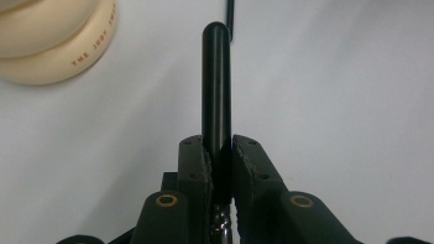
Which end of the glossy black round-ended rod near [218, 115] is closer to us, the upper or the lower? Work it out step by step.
Ends: upper [214, 22]; lower [221, 203]
Axis, lower to upper (right, down, forward): x=-0.04, y=-0.98, z=0.17
Result: Lower.
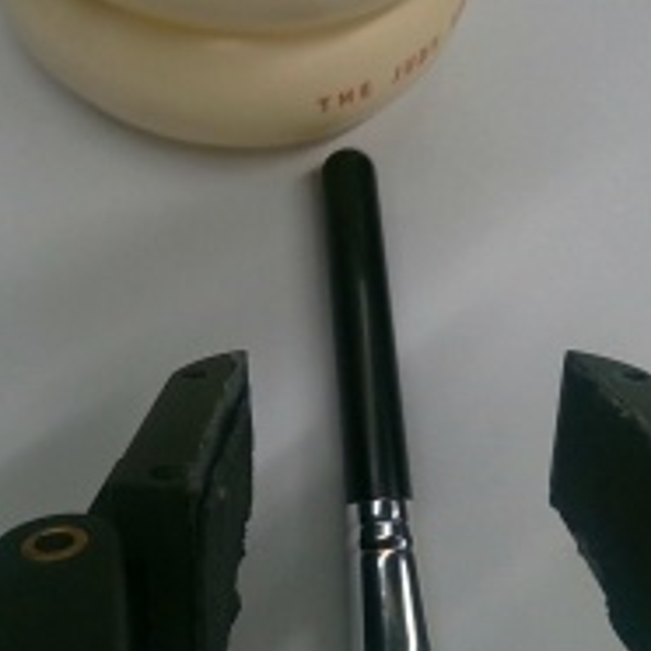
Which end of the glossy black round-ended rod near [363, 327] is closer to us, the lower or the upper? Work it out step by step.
Ends: upper [348, 151]; lower [378, 500]
Axis, lower to upper (right, down, forward): x=-0.06, y=-0.94, z=0.35
Result: Lower.
